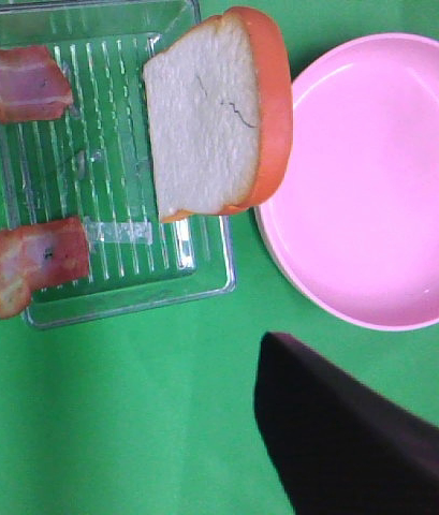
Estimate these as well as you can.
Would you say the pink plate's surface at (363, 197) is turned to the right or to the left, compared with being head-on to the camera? right
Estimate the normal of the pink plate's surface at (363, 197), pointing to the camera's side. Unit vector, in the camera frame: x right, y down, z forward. (0.43, 0.07, -0.90)
